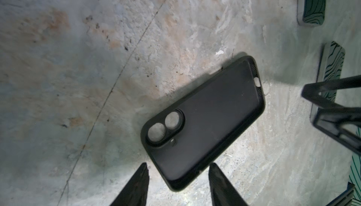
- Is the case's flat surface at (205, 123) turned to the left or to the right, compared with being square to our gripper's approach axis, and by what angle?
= Right by 26°.
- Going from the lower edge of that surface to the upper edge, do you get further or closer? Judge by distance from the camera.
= Closer.
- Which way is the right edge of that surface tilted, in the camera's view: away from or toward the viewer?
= Away.
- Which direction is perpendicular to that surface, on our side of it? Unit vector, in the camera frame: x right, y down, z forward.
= x=0.44, y=0.12, z=-0.89
